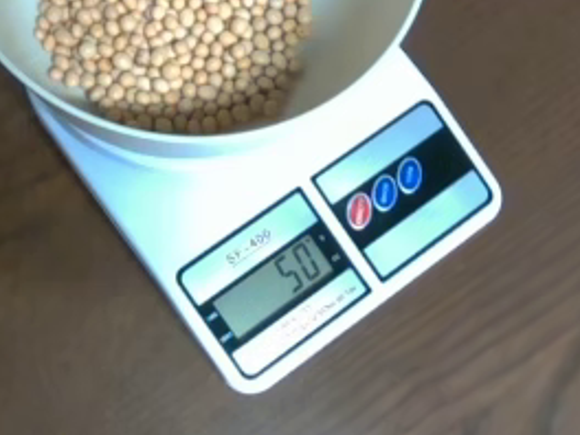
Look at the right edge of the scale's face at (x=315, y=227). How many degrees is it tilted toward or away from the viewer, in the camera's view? Away from the viewer by 19 degrees
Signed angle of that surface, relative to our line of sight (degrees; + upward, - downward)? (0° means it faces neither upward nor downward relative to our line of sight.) 9
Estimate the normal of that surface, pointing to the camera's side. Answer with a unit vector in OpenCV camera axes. [0.28, -0.17, -0.94]
